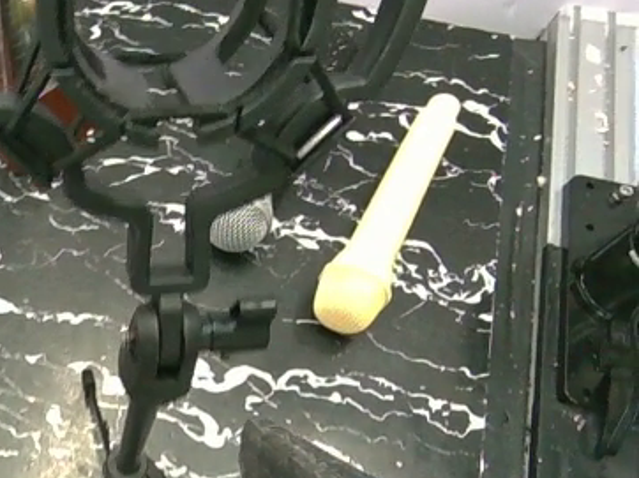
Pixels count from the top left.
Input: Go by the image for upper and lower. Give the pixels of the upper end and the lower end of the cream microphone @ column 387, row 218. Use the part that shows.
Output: column 450, row 94 and column 330, row 329
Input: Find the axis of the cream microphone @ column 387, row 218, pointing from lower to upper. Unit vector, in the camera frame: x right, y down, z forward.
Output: x=0.34, y=-0.66, z=0.67
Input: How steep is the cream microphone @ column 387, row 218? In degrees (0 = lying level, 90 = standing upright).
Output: 6 degrees.
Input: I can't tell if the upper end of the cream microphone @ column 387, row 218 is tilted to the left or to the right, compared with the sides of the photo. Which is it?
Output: Right.
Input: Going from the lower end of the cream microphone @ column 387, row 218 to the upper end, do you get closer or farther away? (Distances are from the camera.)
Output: Farther away.
